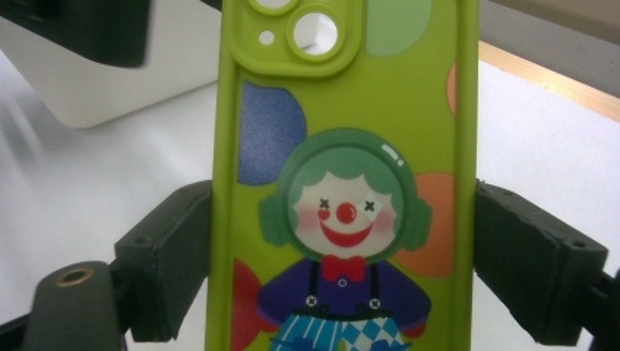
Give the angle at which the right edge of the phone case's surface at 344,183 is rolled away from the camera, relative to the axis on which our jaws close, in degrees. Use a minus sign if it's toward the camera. -3
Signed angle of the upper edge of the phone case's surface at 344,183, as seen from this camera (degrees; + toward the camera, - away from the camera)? 0
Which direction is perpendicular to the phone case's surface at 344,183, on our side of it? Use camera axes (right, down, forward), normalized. [-0.05, -0.02, -1.00]
